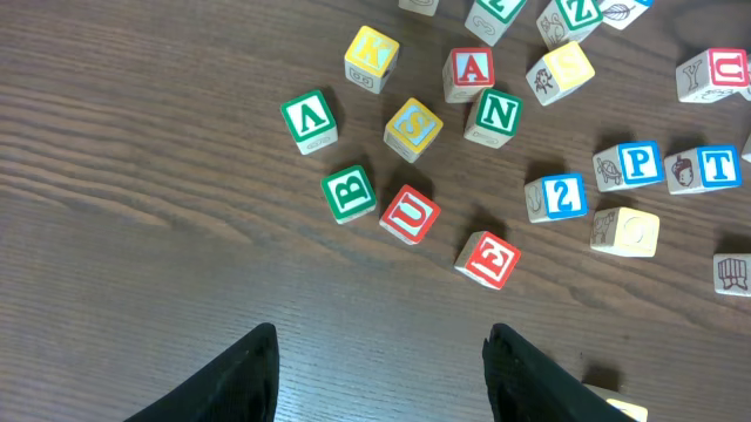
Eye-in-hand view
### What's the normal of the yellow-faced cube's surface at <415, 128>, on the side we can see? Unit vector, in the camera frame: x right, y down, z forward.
(0.01, -0.08, -1.00)

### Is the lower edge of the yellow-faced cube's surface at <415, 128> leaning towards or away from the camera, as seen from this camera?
Towards.

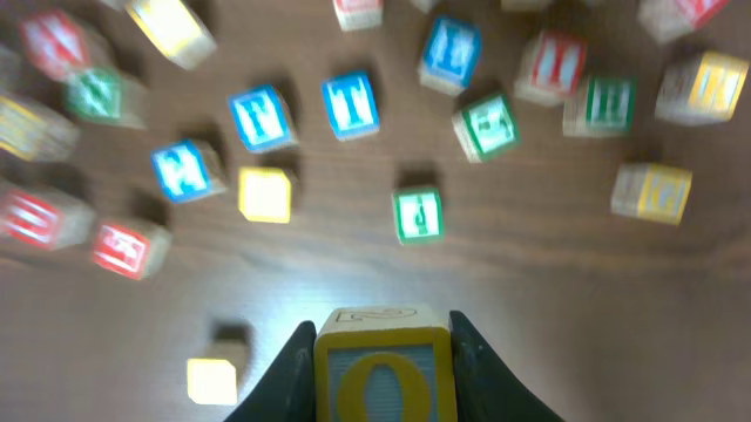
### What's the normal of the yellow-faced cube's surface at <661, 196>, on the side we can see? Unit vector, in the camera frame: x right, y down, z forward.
(-0.01, 0.10, -1.00)

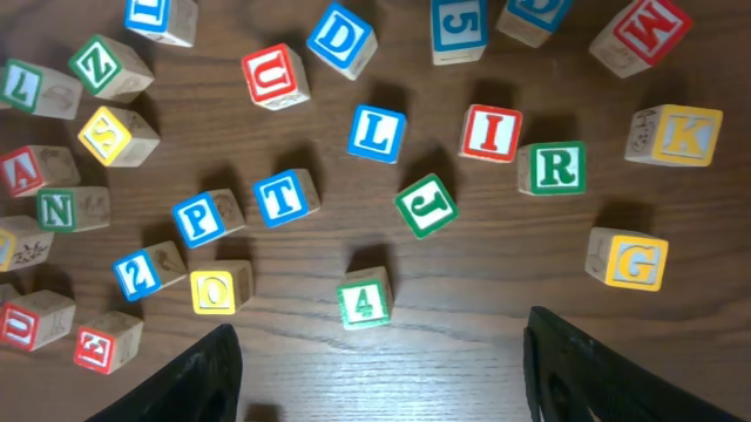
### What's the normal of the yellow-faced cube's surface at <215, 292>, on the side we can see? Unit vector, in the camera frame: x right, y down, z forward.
(-0.12, 0.13, -0.98)

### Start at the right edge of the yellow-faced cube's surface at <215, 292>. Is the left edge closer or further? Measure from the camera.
Further.

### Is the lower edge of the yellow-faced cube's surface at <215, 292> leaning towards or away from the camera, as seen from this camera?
Away.

